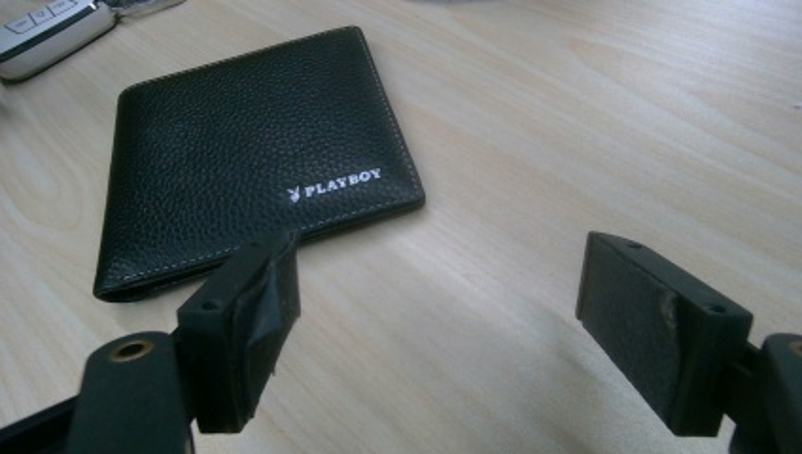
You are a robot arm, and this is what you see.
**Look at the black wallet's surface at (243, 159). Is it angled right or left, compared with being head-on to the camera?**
Left

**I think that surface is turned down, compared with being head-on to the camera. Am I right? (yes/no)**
No

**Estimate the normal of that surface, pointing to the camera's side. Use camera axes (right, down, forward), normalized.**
x=-0.11, y=-0.46, z=-0.88

